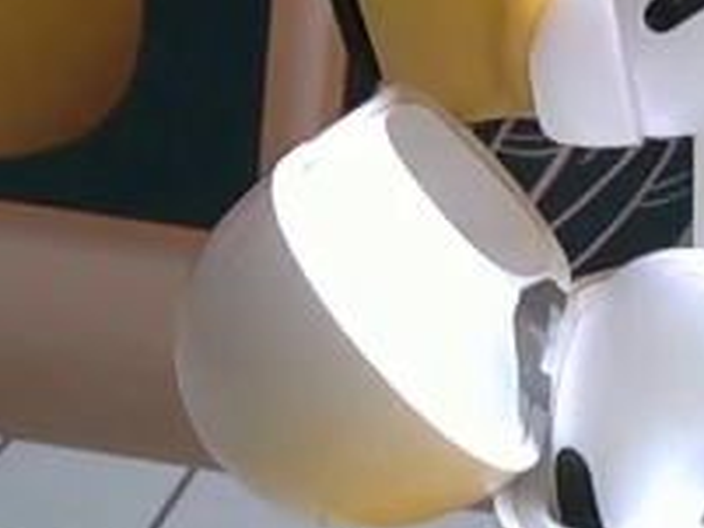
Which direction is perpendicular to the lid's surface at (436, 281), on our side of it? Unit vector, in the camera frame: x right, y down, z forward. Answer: x=0.63, y=-0.58, z=-0.52
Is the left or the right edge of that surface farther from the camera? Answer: Right.
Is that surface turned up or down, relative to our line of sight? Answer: Up.
